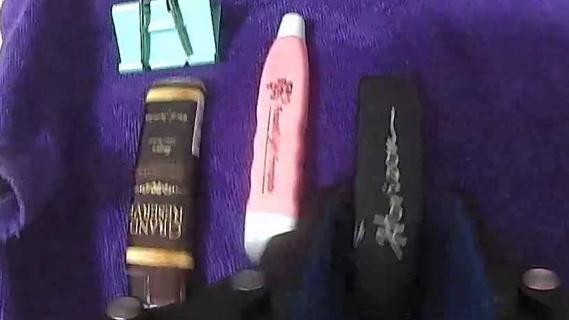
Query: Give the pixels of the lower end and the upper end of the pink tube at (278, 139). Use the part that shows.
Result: (267, 265) and (295, 13)
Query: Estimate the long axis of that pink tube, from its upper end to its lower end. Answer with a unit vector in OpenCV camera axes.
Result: x=-0.10, y=0.93, z=-0.34
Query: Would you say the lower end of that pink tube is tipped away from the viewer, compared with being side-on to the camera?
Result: No
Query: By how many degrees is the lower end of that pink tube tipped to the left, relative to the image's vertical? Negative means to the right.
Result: 6
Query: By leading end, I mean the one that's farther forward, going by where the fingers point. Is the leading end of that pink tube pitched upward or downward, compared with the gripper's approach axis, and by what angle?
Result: 45° up
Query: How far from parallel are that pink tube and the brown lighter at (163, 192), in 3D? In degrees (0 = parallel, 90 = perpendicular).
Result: 5°
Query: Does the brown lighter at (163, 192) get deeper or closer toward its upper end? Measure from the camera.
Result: Deeper
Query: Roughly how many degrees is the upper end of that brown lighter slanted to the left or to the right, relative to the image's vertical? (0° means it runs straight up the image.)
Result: 5° right
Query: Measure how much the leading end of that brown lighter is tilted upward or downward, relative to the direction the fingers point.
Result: 45° up
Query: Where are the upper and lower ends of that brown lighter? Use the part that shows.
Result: (180, 77) and (158, 308)
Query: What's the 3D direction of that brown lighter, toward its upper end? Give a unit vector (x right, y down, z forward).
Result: x=0.02, y=-0.93, z=0.36
